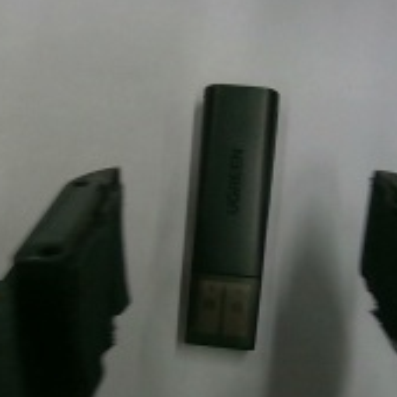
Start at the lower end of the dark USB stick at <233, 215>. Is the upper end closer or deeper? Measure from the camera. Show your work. Ends: upper <246, 86>; lower <219, 346>
Axis, lower to upper (right, down, forward): (0.11, -0.98, 0.16)
Result: Deeper
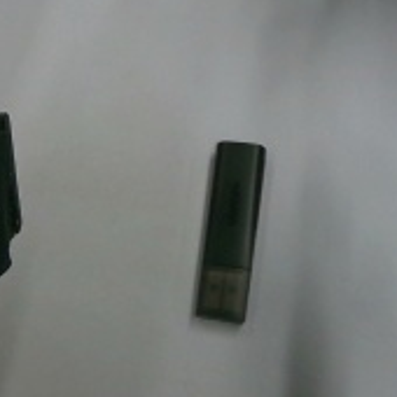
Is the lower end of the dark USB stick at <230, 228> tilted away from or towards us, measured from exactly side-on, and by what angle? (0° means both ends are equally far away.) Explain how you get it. Ends: lower <221, 320>; upper <239, 142>
Axis, upper to lower (right, down, forward): (-0.13, 0.94, -0.31)
Result: 16° towards us
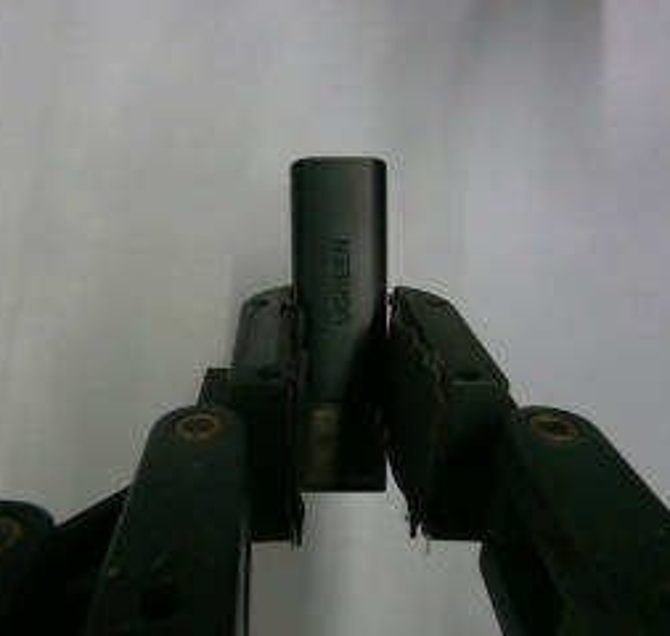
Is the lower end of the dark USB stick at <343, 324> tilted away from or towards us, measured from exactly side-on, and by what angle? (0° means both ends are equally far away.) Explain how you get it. Ends: lower <343, 489>; upper <343, 159>
Axis, upper to lower (right, down, forward): (0.00, 1.00, -0.05)
Result: 2° towards us
